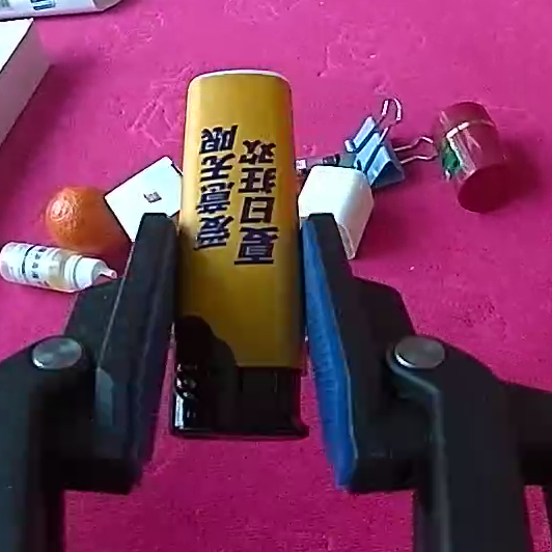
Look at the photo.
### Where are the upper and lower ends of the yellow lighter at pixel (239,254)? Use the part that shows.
(241,71) and (236,437)

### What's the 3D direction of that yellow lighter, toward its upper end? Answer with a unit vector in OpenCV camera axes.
[-0.02, -0.94, 0.35]

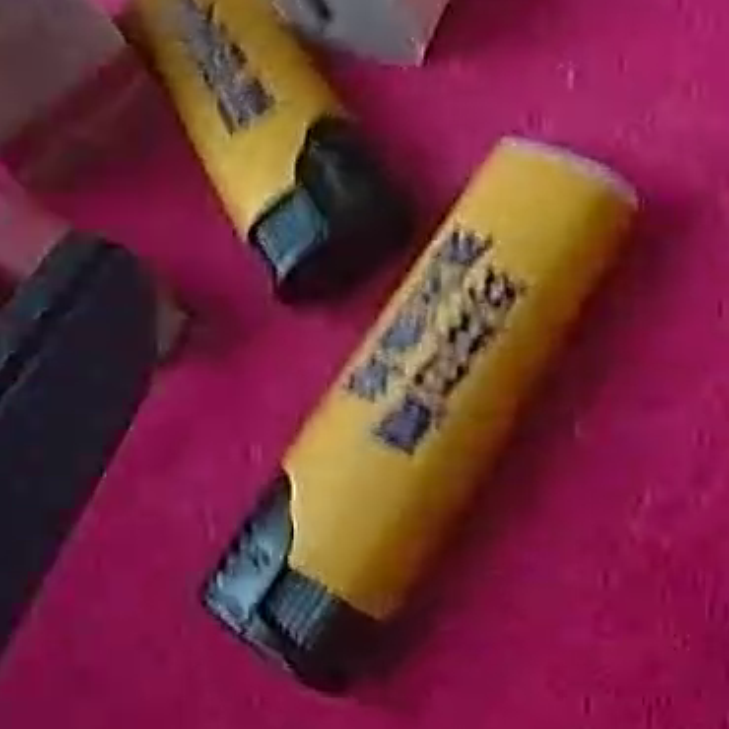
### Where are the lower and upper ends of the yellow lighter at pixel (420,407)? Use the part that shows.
(267,659) and (573,150)

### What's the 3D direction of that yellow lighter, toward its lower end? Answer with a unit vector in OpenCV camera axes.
[-0.52, 0.84, -0.15]

